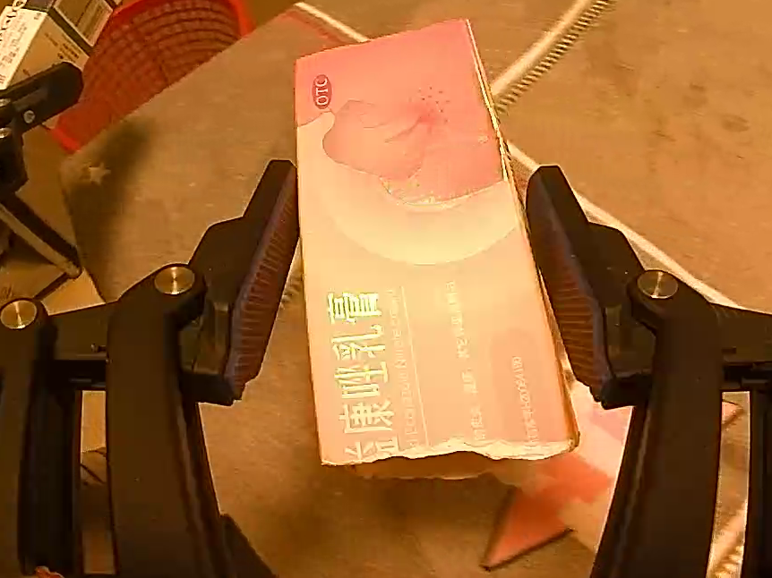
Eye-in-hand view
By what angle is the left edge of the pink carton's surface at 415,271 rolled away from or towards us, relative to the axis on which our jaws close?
Away from us by 8 deg.
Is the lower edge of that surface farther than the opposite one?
No.
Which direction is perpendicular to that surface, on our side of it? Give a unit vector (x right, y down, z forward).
(-0.17, -0.28, -0.94)
